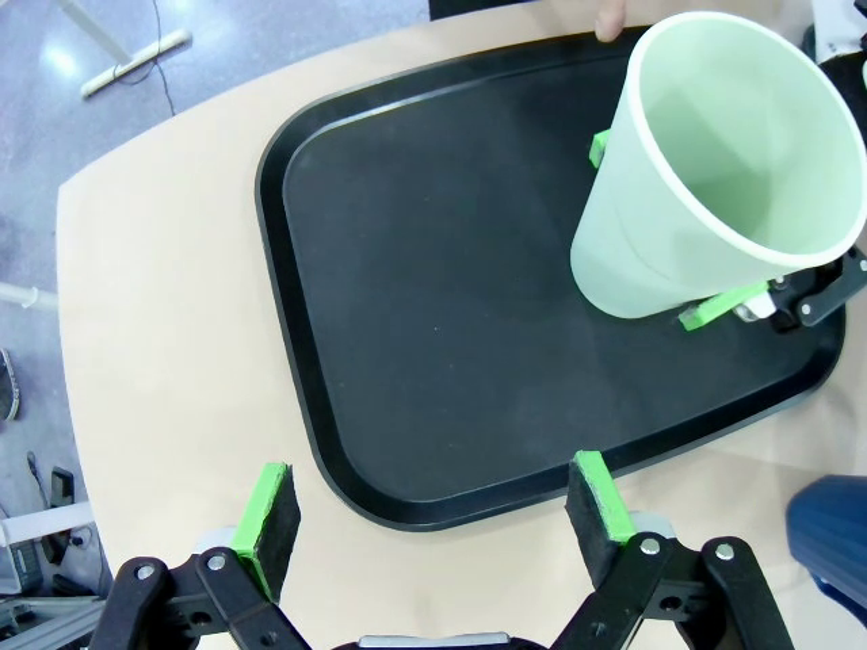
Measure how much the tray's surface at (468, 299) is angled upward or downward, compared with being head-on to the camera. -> Upward by 11°
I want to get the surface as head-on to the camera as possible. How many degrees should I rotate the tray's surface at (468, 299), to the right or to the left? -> Turn it to the right by 1°
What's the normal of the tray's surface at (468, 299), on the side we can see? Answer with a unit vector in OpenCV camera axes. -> x=-0.09, y=-0.14, z=-0.99
